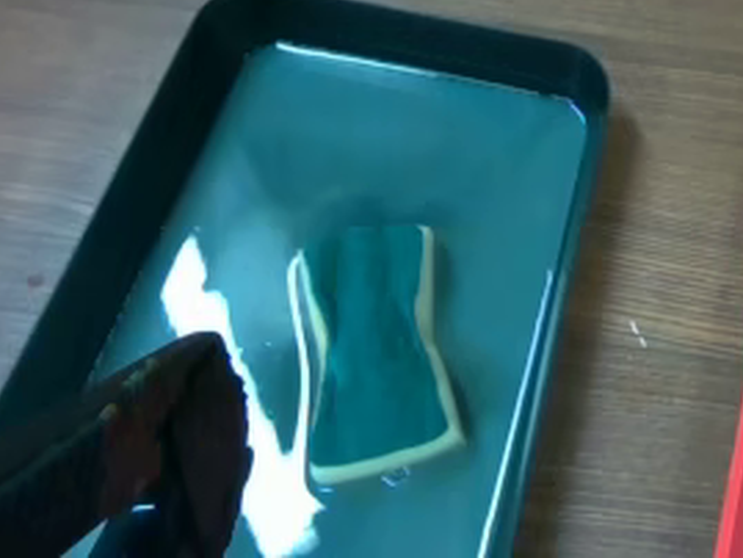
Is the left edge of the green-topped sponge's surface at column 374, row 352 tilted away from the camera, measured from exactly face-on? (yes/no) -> Yes
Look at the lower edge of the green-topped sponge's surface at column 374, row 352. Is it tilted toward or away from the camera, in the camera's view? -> Toward the camera
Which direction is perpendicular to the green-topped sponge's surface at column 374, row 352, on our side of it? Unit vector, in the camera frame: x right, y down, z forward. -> x=-0.17, y=-0.27, z=-0.95
